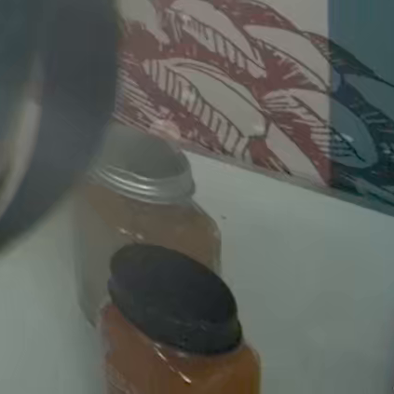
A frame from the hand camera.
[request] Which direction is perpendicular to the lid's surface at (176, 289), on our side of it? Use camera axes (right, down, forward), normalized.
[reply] [0.11, -0.73, -0.68]
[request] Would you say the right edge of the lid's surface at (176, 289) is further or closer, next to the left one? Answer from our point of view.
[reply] Further.
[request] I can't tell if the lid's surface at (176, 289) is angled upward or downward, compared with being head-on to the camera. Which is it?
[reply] Upward.
